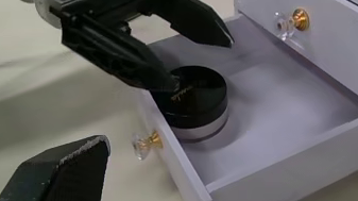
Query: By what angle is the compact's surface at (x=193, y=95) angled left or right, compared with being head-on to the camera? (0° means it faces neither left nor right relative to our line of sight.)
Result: 3 degrees left
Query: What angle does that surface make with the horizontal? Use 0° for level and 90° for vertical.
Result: 6 degrees
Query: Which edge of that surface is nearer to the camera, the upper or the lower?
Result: the lower edge
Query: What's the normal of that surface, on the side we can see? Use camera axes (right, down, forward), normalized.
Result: (-0.06, -0.68, -0.73)
